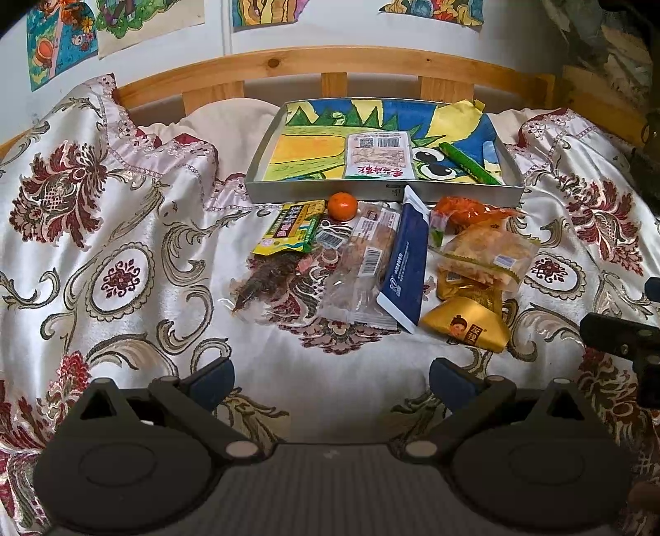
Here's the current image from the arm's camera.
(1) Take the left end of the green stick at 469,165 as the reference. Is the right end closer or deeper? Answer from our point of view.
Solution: Closer.
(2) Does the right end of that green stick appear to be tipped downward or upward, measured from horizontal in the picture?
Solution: Downward.
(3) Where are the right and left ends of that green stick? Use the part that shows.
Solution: 498,188 and 439,143
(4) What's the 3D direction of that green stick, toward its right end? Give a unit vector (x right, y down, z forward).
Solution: [0.40, 0.68, -0.61]
